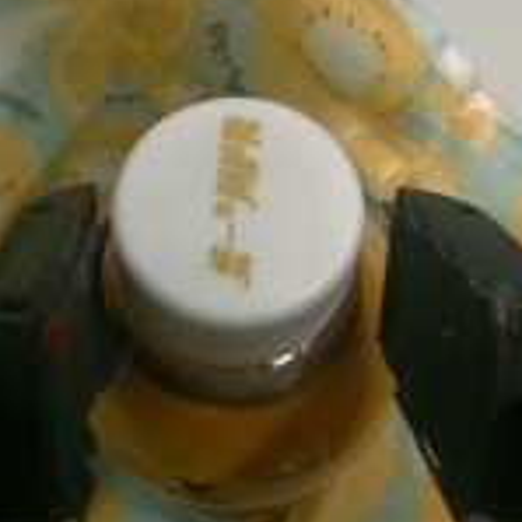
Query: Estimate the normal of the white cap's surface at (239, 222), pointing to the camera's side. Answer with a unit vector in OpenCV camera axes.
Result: x=0.05, y=-0.37, z=-0.93
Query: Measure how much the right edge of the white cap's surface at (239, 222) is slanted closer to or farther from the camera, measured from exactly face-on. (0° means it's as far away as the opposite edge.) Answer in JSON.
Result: {"direction": "farther", "degrees": 2}
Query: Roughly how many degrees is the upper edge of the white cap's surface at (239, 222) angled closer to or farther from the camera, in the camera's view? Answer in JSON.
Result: {"direction": "farther", "degrees": 25}
